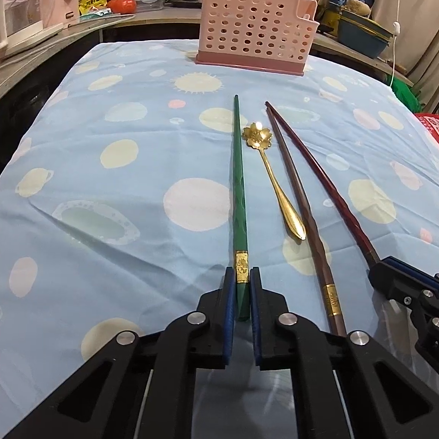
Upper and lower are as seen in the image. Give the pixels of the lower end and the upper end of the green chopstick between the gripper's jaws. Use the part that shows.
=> (x=243, y=320) and (x=236, y=95)
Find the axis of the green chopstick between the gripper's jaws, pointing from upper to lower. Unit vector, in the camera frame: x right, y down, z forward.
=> x=-0.02, y=0.83, z=-0.56
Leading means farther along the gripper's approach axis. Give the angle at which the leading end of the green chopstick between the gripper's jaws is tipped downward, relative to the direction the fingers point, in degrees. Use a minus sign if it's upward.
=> -39
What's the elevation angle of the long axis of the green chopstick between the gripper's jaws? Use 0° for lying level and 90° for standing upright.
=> 2°.
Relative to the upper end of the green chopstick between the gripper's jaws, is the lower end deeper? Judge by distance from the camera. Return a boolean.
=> False
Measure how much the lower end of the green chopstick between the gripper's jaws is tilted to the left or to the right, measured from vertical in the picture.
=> Right by 2°.
